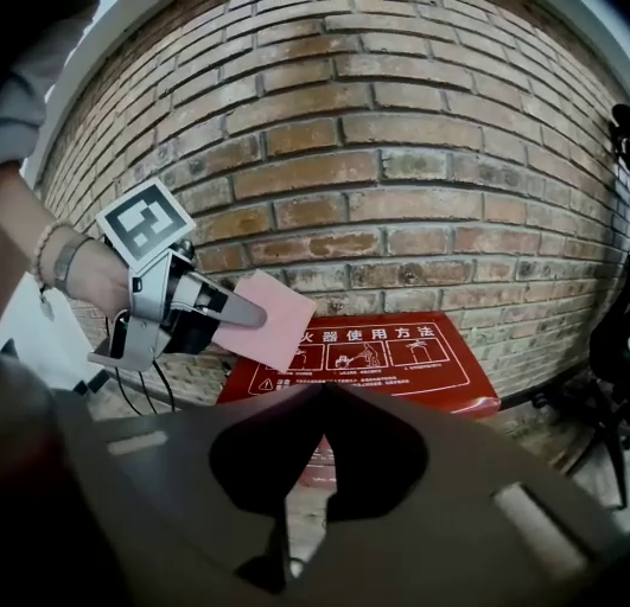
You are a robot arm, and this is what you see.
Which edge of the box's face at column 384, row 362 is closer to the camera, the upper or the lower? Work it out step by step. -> Normal (right, down, forward): (-0.14, -0.83, -0.54)
Result: The lower edge
